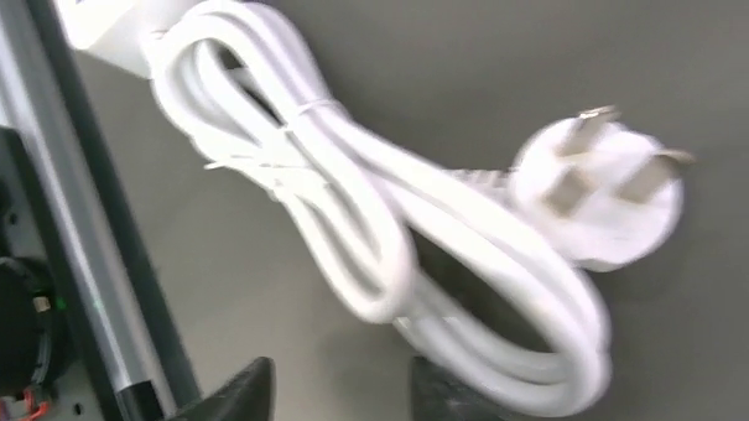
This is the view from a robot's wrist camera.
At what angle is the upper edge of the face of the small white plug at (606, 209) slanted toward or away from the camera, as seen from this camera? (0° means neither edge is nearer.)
Away by 8°.
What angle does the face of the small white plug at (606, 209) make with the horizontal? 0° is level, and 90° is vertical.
17°.
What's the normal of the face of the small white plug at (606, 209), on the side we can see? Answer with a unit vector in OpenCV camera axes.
(-0.15, -0.15, -0.98)
